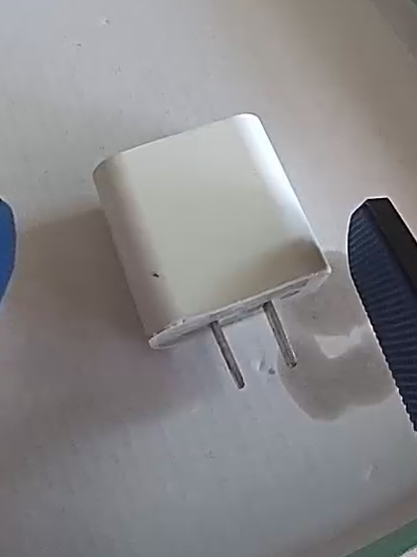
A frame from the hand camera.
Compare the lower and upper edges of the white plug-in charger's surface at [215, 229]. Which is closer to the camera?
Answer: lower
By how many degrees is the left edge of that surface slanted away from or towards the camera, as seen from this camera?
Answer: towards by 4 degrees
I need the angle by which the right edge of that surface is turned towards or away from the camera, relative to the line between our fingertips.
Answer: away by 1 degree
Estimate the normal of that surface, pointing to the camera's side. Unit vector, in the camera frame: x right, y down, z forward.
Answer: x=0.06, y=-0.24, z=-0.97
